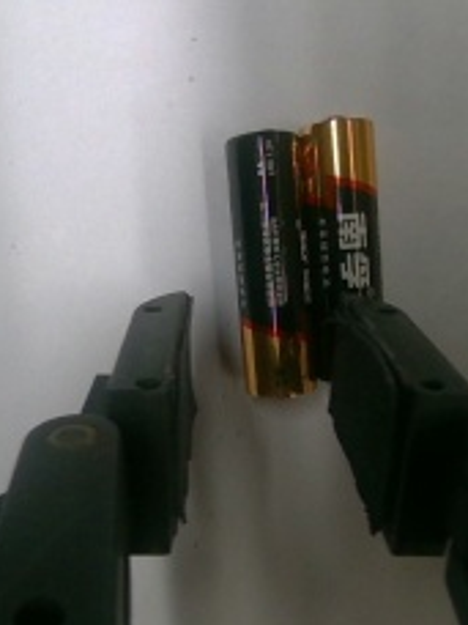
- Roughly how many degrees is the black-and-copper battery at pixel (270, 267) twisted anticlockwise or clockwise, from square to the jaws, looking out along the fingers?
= Anticlockwise by 5 deg
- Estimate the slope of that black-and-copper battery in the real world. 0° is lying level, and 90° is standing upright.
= 0 deg
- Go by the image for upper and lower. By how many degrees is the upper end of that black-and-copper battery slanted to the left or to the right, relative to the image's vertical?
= Left by 4 deg
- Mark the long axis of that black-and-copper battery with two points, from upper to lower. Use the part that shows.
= (261, 132) and (278, 397)
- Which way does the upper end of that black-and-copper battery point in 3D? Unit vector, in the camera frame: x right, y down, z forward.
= [-0.07, -0.99, -0.10]
